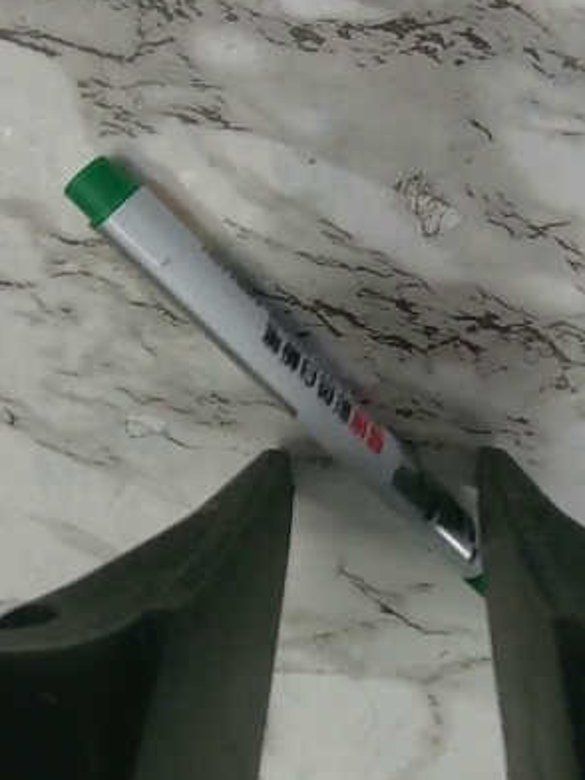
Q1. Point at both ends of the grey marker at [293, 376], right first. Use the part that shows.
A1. [493, 569] and [81, 168]

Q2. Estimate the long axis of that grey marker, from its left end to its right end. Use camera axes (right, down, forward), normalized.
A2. (0.69, 0.67, 0.27)

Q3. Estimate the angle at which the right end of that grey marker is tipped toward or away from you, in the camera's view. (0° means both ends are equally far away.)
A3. Away by 17°.

